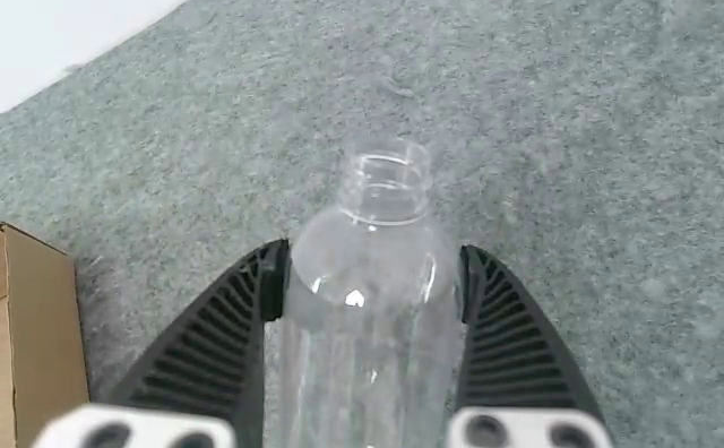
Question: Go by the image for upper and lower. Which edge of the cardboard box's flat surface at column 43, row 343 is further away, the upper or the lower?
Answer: The upper edge

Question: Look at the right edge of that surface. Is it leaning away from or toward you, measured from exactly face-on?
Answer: Away from me

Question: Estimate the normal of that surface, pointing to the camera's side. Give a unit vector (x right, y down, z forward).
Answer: x=0.88, y=-0.47, z=0.02

